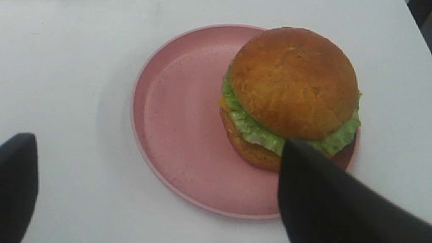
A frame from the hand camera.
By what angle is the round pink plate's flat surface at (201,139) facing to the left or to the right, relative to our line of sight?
to the right by 4°
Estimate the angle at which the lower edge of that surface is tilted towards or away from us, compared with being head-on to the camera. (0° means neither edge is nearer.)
towards us by 30°
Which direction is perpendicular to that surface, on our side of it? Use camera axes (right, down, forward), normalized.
[0.08, -0.54, -0.84]
